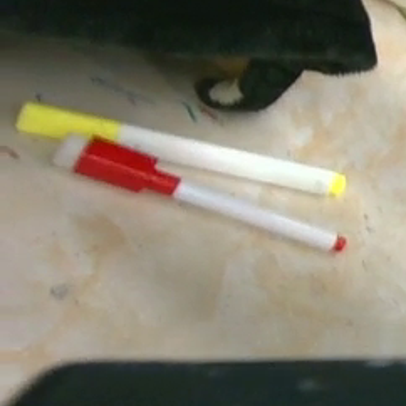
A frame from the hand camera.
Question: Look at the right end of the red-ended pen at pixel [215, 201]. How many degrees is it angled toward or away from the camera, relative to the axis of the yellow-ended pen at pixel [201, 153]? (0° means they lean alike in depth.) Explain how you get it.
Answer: Ends: right [344, 247]; left [59, 145]
Axis, left to right (right, down, forward): x=0.91, y=0.41, z=0.09
Other ends: right [344, 188]; left [21, 111]
Other axis, left to right: x=0.95, y=0.25, z=0.19
Result: toward the camera by 6°

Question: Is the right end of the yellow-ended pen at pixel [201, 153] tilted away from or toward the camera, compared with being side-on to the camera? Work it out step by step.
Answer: Ends: right [344, 188]; left [21, 111]
Axis, left to right (right, down, forward): x=0.95, y=0.25, z=0.19
Result: away from the camera

